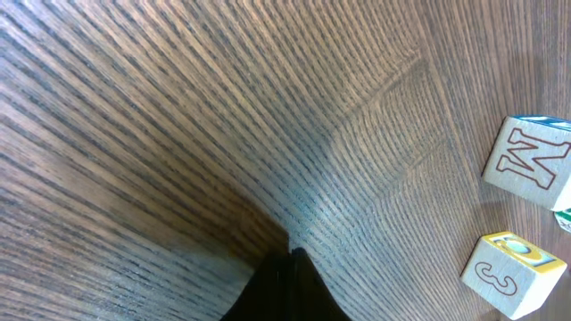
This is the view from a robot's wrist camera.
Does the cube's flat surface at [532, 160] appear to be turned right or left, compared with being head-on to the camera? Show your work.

Normal (right, down, forward): [-0.89, 0.06, -0.44]
Result: Left.

